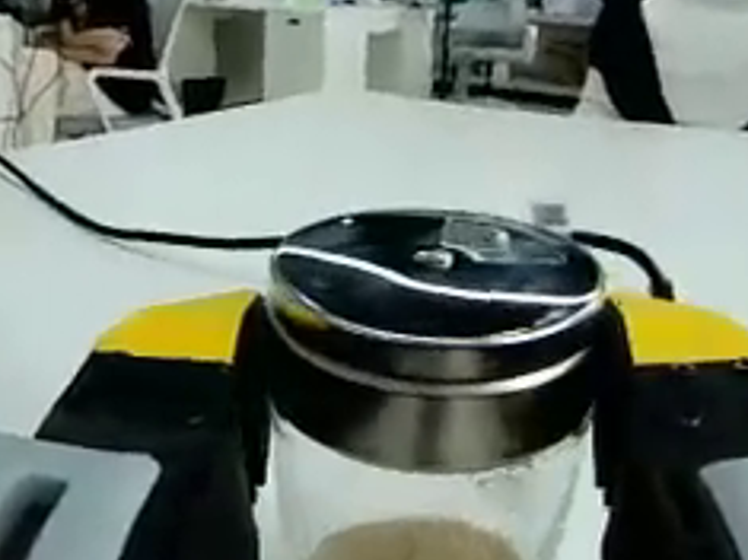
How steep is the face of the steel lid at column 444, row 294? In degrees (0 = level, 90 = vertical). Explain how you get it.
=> Normal (right, down, forward): x=0.04, y=-0.82, z=-0.57
Up: x=0.03, y=-0.90, z=-0.43
Result: 9°
